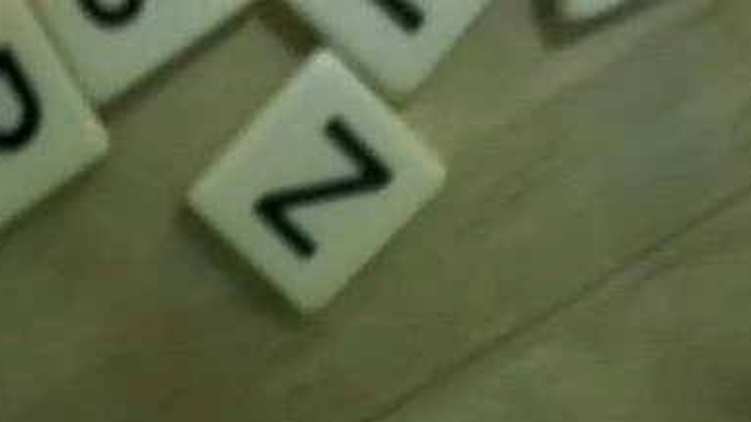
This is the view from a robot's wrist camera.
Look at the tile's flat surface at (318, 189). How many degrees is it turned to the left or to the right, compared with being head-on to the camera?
16 degrees right
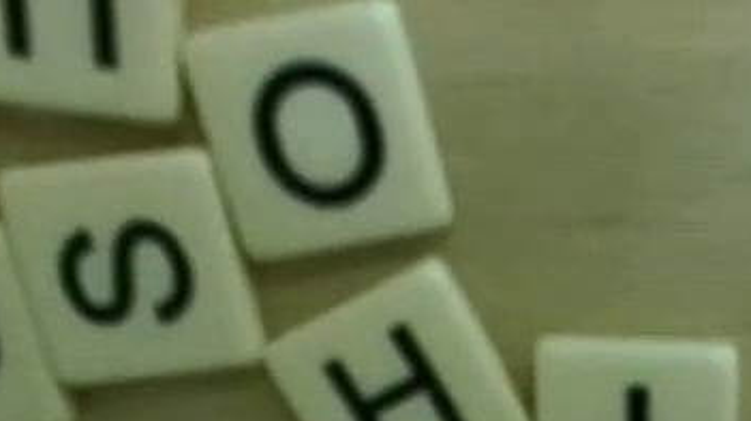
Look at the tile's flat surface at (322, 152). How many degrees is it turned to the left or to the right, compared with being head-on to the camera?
13 degrees left
